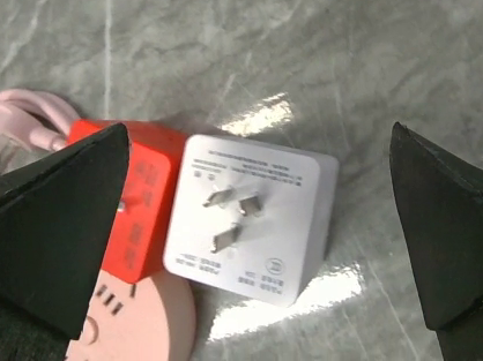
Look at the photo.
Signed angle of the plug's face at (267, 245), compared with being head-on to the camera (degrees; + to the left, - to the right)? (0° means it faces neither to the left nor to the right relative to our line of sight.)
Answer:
16
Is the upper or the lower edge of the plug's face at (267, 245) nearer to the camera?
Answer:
Upper
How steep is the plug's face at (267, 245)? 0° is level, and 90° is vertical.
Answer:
3 degrees
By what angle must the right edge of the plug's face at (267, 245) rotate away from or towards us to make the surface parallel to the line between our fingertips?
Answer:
Turn it away from us by 15 degrees
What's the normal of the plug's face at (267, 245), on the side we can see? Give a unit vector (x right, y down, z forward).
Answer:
[-0.33, 0.08, -0.94]
